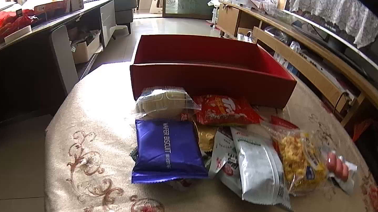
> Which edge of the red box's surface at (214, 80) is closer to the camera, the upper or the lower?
Upper
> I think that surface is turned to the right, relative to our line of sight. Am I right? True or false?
True
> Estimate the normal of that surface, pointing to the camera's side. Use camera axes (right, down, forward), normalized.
[0.13, 0.59, -0.80]
